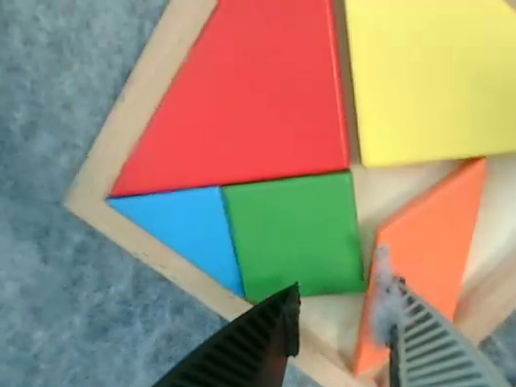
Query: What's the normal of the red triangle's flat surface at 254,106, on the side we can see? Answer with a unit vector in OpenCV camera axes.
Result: (-0.25, 0.22, -0.94)
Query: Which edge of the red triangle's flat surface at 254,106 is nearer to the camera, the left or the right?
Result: The right edge
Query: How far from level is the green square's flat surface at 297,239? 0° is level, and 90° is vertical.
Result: 1°
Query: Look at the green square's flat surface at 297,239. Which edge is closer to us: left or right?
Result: The right edge
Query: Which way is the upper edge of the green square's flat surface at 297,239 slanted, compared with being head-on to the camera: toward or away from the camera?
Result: Toward the camera
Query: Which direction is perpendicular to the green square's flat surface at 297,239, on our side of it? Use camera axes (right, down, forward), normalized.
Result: (-0.23, 0.22, -0.95)
